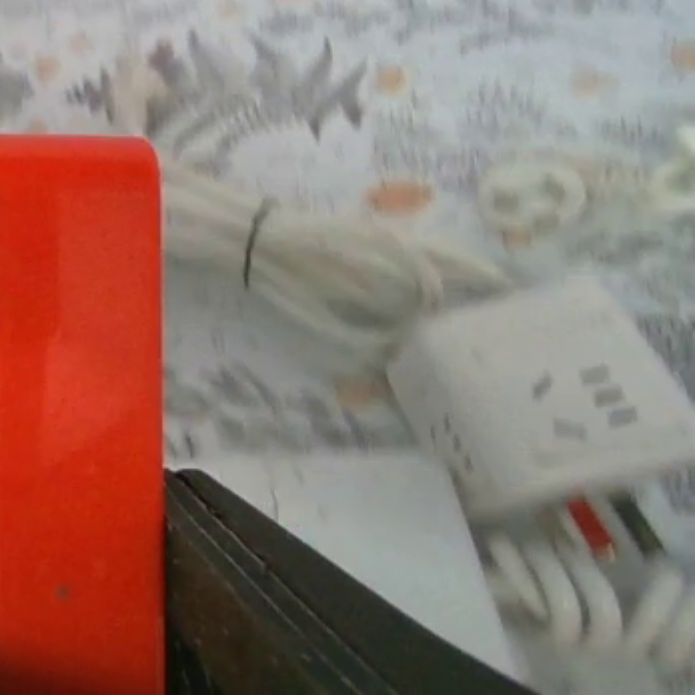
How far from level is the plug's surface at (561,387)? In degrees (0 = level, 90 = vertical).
14°

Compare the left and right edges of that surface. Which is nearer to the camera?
the left edge

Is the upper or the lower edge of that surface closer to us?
the lower edge

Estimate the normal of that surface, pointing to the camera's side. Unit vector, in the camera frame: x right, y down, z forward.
[0.16, -0.36, -0.92]

